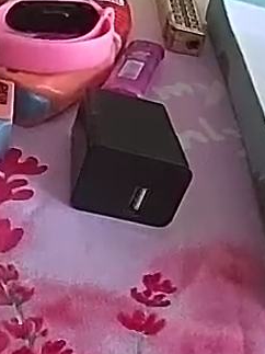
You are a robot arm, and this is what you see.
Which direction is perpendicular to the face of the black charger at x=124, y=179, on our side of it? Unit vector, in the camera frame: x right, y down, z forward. (0.12, 0.51, -0.85)
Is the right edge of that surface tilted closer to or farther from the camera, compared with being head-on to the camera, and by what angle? farther by 7°
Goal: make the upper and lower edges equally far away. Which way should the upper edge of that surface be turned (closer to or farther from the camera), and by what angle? turn it farther from the camera by 31°
